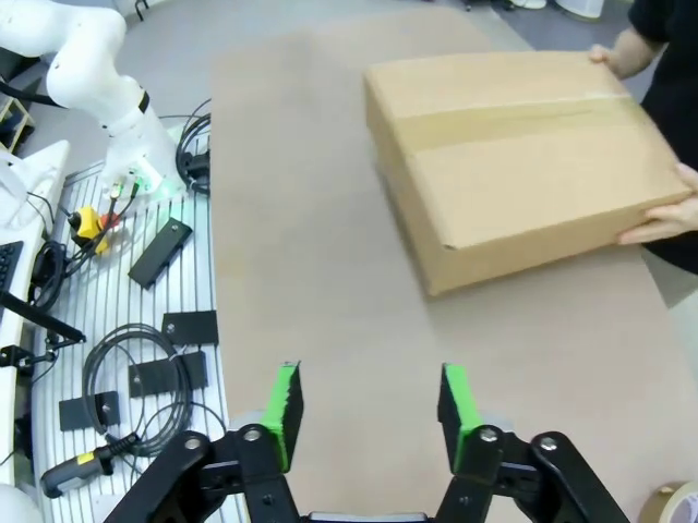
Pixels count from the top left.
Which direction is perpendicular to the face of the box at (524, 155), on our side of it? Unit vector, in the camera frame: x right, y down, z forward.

[-0.05, -0.39, -0.92]

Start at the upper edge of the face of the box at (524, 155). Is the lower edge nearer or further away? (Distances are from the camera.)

Nearer.

